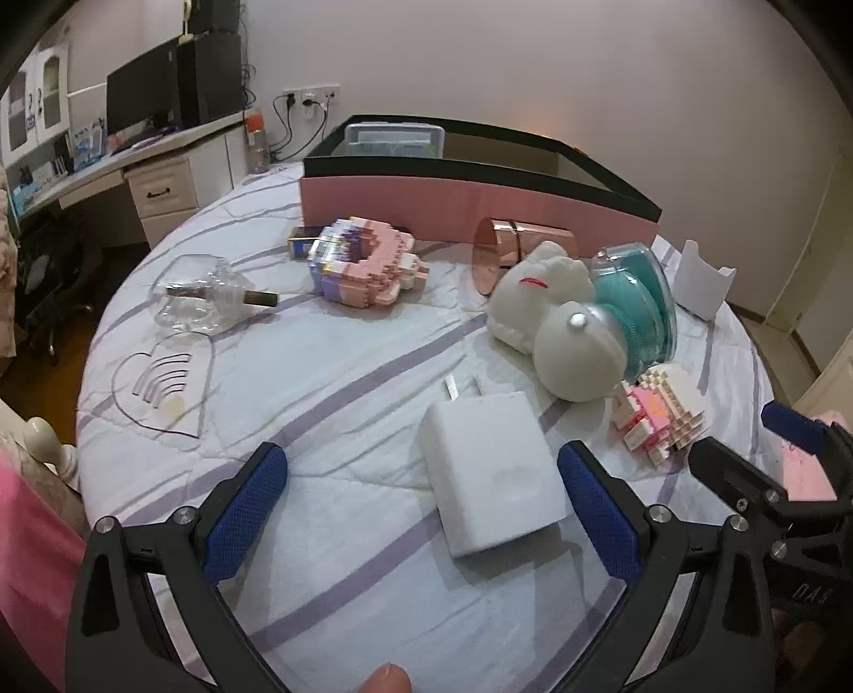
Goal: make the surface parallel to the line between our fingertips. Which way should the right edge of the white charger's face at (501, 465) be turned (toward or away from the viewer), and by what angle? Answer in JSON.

{"turn": "toward", "degrees": 4}

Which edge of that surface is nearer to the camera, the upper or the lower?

The lower edge.

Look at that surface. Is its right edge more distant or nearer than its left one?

More distant.

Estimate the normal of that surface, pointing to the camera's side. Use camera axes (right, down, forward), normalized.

[0.10, -0.69, -0.72]

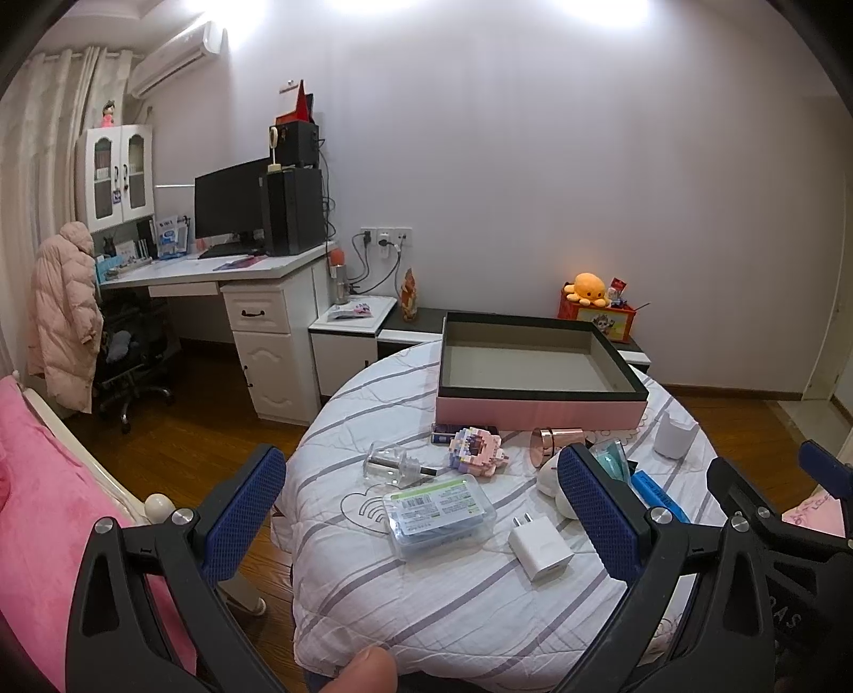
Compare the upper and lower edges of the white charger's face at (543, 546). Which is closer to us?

The lower edge.

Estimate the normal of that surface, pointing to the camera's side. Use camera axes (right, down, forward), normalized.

[0.00, -0.90, -0.43]

